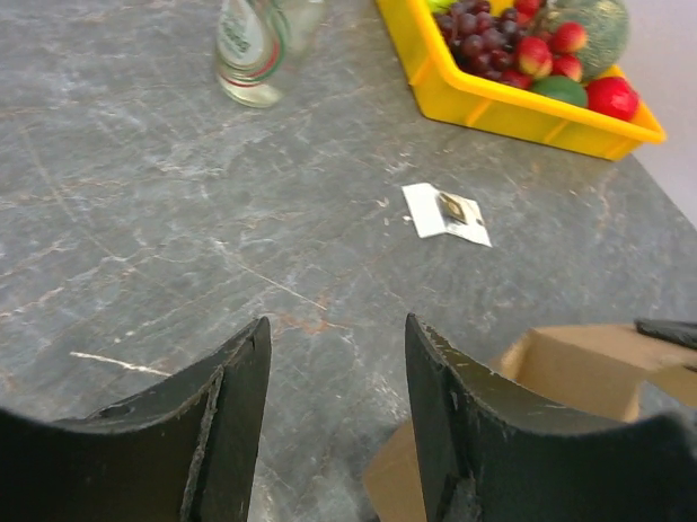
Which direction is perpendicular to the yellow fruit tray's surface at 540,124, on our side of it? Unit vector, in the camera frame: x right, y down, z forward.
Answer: x=0.11, y=0.96, z=-0.26
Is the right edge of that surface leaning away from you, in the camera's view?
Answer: yes
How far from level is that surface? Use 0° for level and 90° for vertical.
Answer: 77 deg
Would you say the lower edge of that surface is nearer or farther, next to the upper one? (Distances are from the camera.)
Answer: farther
